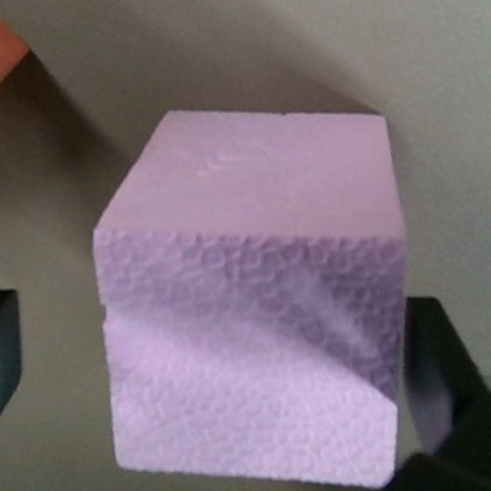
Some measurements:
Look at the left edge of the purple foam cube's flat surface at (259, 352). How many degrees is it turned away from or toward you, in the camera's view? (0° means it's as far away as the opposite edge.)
away from me by 7 degrees
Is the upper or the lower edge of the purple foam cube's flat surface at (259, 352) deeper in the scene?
the lower edge
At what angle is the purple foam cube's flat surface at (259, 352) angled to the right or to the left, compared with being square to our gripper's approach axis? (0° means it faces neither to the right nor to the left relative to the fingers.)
to the left by 6 degrees
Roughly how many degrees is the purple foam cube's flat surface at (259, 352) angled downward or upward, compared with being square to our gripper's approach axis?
downward by 12 degrees
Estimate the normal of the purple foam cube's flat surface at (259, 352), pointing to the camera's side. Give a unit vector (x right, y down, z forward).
[-0.11, 0.52, -0.85]
